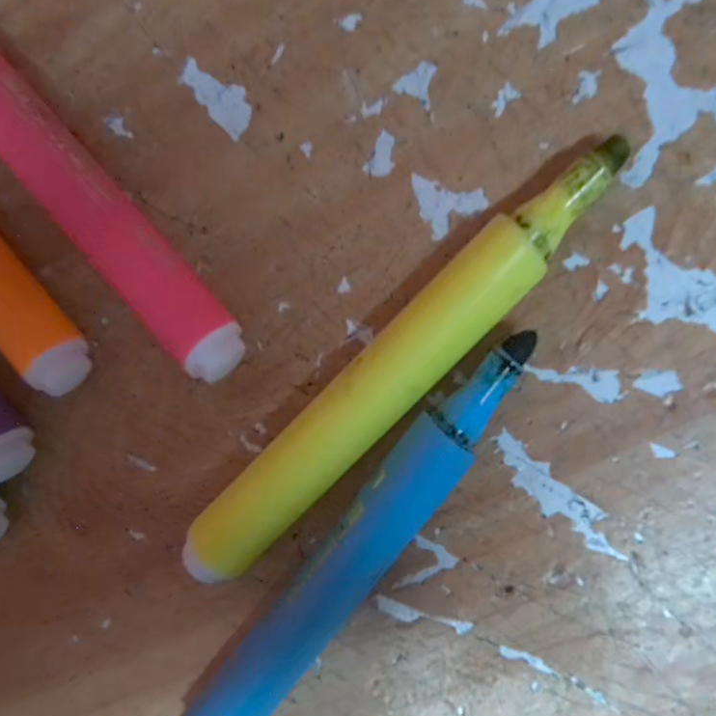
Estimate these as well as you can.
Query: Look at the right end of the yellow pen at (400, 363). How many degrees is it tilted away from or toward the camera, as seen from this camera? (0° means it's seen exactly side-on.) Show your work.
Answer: Ends: right (625, 140); left (190, 572)
Axis, left to right (right, down, forward): (0.72, -0.68, -0.16)
Result: toward the camera by 8 degrees
